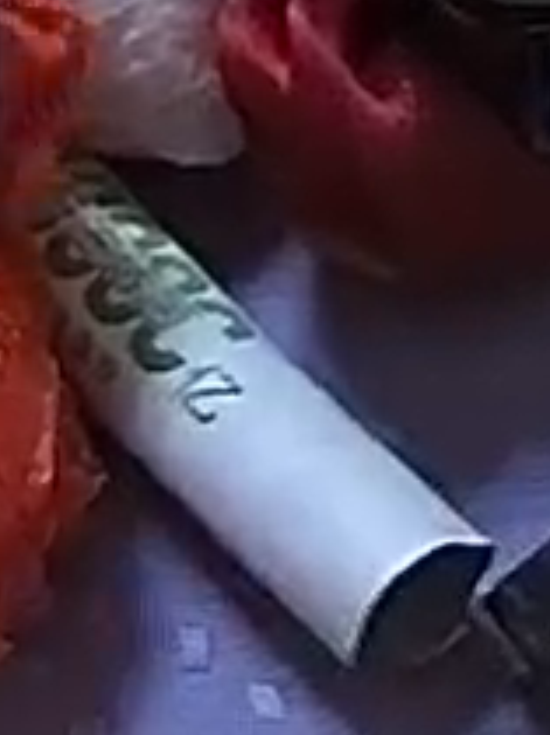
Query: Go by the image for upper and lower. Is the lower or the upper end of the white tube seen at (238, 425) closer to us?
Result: The lower end.
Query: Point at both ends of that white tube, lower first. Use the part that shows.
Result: (448, 645) and (39, 195)
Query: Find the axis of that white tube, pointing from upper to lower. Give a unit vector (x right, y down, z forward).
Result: (0.56, 0.62, -0.56)
